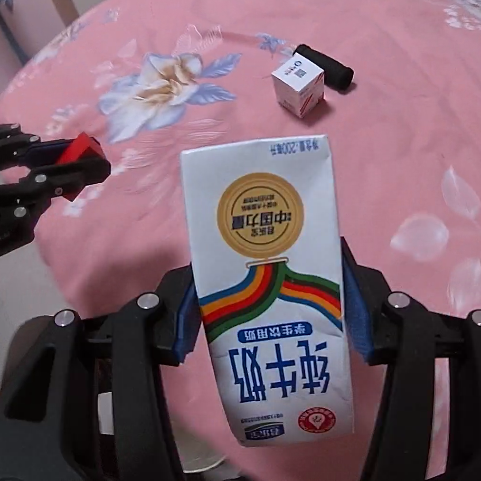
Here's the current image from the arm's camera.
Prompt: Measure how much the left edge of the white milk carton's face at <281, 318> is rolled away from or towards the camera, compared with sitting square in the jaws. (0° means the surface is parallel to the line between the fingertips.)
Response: Towards by 2°

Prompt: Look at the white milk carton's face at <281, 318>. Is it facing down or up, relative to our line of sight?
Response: Down

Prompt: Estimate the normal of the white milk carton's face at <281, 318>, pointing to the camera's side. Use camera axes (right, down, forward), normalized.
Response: x=-0.06, y=0.07, z=-1.00

